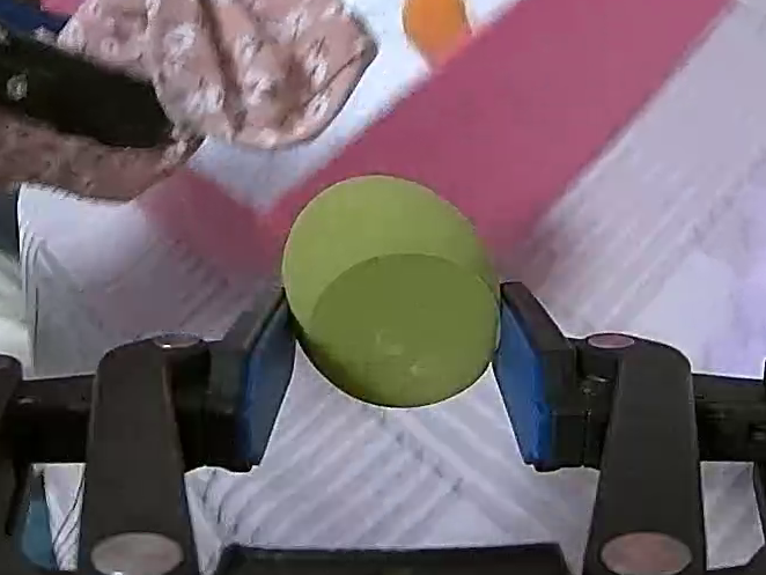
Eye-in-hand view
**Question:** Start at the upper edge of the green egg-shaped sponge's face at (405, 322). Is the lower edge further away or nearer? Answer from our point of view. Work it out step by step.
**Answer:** Normal (right, down, forward): x=0.02, y=0.43, z=-0.90
Result: further away

